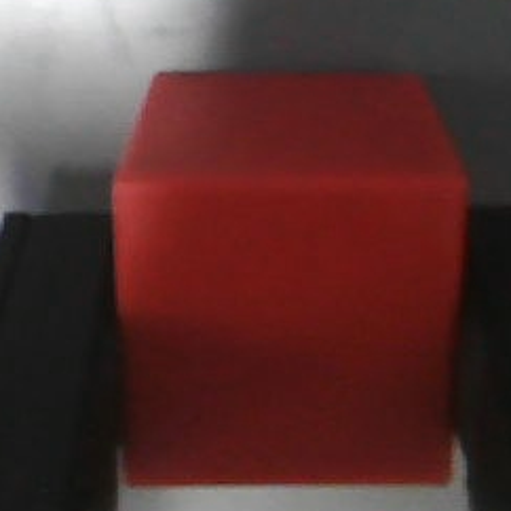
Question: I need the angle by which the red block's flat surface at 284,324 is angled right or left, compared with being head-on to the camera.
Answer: 4° right

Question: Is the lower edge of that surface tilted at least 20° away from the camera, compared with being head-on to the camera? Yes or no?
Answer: yes

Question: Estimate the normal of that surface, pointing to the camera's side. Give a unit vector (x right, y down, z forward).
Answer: (0.03, 0.48, -0.88)

